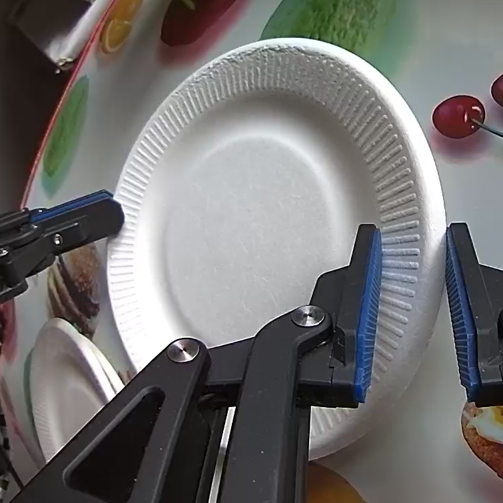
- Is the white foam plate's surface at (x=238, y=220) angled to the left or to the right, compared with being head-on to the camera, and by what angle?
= Left by 41°.
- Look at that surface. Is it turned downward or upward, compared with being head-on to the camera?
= Up.
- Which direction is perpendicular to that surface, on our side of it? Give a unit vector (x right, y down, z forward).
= (-0.62, -0.08, -0.78)
